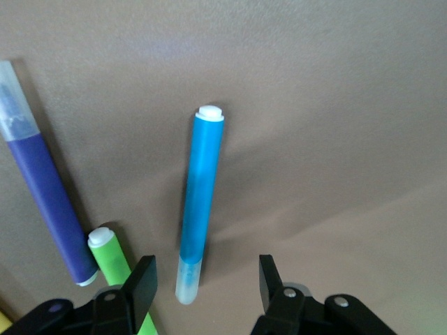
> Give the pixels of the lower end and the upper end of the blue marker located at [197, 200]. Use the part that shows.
[184, 304] and [210, 105]
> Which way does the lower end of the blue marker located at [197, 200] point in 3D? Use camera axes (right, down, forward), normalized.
(-0.15, 0.91, 0.38)
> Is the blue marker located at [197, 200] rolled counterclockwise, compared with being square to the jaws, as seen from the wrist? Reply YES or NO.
NO
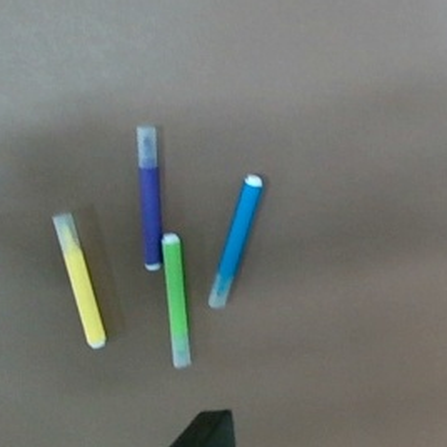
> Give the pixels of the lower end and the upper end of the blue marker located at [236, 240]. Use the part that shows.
[215, 308] and [256, 175]
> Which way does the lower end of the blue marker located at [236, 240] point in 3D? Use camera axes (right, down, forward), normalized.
(-0.24, 0.86, 0.45)
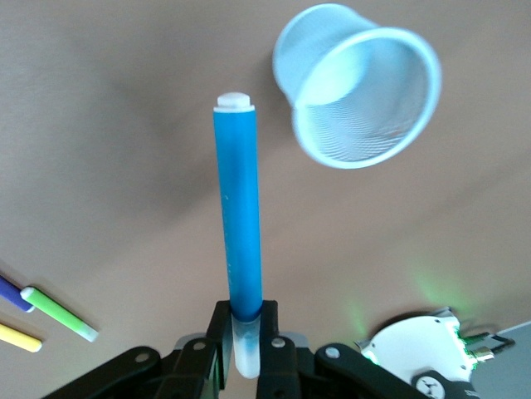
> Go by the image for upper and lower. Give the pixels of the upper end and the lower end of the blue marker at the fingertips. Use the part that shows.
[235, 93] and [250, 377]
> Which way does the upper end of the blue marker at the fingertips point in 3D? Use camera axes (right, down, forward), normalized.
(-0.02, -0.92, -0.39)
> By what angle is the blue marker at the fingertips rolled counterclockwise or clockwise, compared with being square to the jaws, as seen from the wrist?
0°
